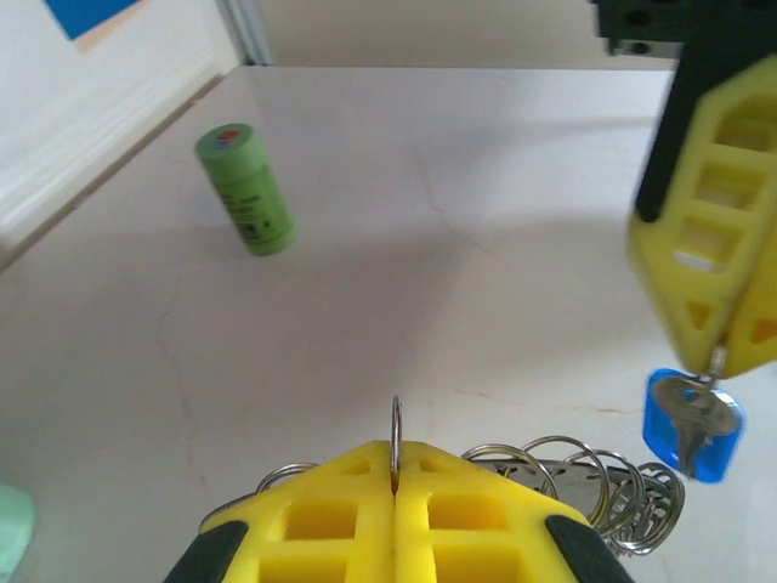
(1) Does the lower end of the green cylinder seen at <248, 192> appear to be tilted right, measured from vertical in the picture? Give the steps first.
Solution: Ends: lower <277, 252>; upper <217, 128>
Result: Yep.
